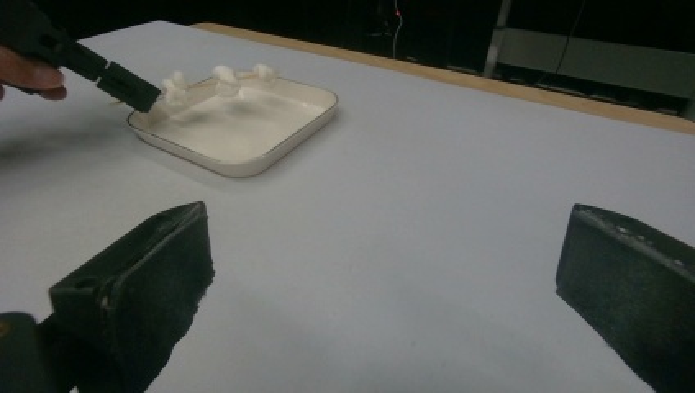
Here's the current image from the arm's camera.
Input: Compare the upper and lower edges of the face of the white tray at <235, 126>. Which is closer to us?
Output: lower
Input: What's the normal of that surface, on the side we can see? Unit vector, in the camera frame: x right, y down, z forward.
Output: (0.01, -0.77, -0.64)
